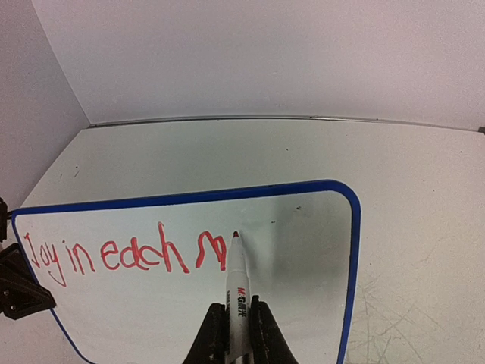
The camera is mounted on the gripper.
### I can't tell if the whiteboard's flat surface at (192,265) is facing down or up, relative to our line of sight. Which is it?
down

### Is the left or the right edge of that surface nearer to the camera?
right

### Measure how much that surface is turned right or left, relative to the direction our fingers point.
8 deg left

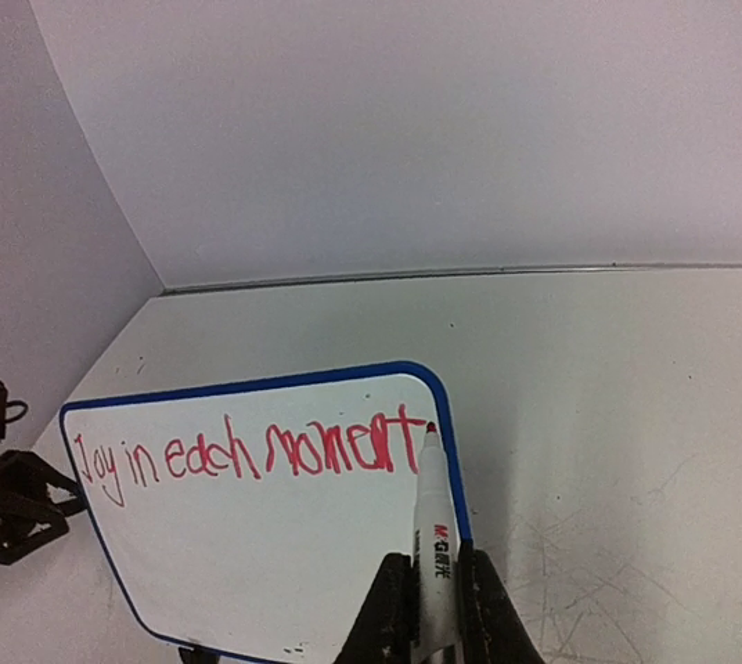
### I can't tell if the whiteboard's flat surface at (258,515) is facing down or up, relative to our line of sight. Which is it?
down

